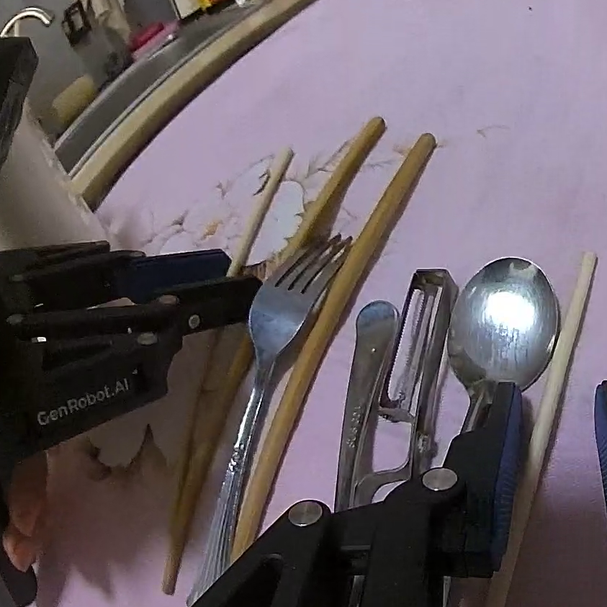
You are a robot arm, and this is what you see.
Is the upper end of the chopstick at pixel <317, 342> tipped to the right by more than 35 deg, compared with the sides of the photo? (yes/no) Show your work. Ends: upper <432, 135>; lower <237, 561>
Result: no
